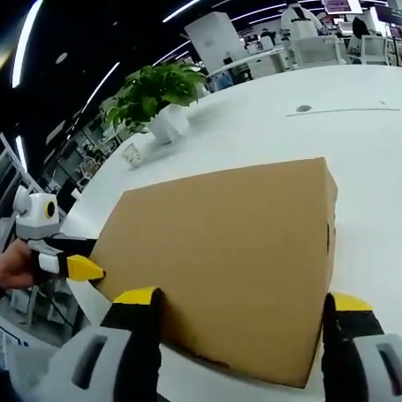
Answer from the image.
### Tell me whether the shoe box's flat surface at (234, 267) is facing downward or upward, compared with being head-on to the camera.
up

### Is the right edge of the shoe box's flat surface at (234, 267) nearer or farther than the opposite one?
nearer

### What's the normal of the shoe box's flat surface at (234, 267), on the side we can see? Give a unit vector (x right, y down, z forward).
[-0.50, -0.64, -0.58]

